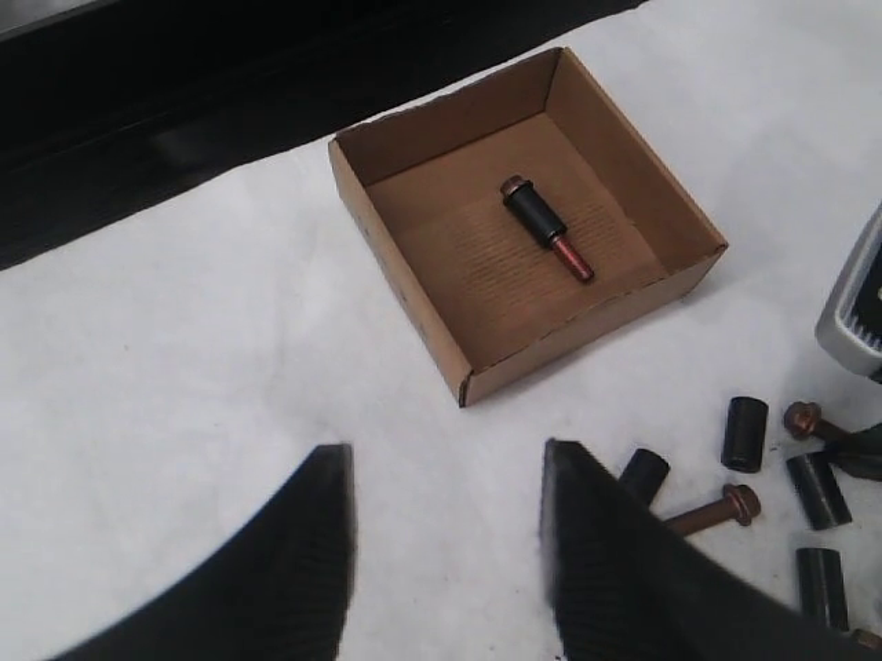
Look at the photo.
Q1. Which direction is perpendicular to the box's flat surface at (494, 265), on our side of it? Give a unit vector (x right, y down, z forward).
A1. x=0.00, y=-0.37, z=-0.93

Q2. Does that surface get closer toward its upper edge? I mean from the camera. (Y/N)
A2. N

